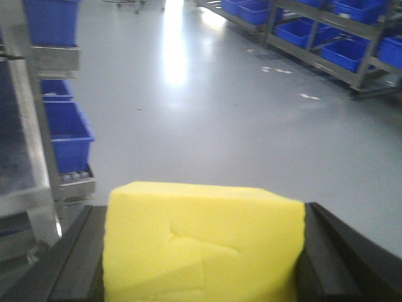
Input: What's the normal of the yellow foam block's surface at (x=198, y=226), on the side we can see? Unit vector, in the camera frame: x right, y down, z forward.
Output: [0.07, -0.14, -0.99]
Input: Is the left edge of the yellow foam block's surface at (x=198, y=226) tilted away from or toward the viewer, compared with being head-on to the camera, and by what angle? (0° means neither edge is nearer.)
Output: Toward by 4°.
